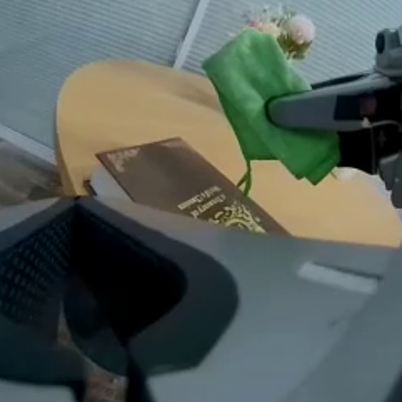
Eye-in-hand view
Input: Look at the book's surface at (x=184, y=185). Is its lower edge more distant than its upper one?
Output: No.
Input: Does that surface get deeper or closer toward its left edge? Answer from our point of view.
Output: Closer.
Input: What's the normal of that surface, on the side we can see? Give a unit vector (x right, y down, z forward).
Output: (0.52, -0.66, -0.55)
